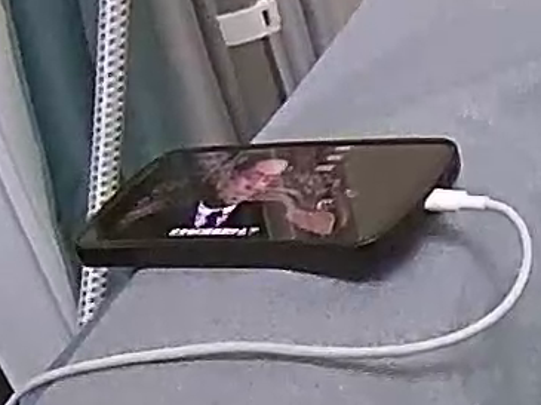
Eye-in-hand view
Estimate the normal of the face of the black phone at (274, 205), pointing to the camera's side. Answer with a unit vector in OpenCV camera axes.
x=-0.31, y=-0.84, z=-0.44
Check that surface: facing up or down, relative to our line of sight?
Up
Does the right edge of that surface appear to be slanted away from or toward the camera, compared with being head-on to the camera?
Toward
